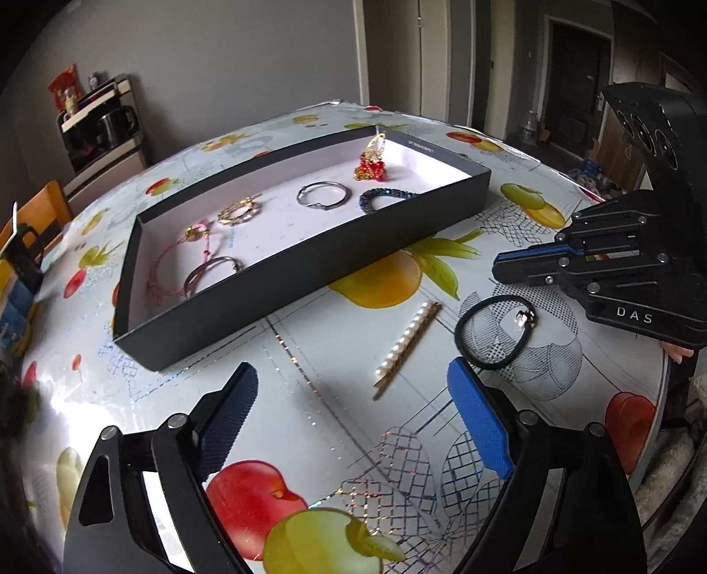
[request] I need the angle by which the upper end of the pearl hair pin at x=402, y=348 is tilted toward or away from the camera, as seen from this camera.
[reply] away by 28°
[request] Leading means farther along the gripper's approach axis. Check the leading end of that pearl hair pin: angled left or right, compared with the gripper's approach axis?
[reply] right
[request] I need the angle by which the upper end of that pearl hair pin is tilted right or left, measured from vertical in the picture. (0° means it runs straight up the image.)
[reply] right by 34°
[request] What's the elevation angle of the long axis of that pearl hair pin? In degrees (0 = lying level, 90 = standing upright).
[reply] 1°
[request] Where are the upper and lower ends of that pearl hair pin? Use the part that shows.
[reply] x=434, y=299 and x=369, y=396
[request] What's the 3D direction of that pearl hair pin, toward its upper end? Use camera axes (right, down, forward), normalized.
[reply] (0.58, -0.63, 0.51)
